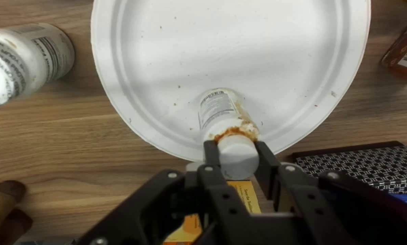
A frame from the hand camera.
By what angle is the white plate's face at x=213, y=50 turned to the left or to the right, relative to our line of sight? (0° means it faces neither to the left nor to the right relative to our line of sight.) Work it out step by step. Normal (right, down, forward): x=0.03, y=0.44, z=-0.90
Result: 4 degrees right
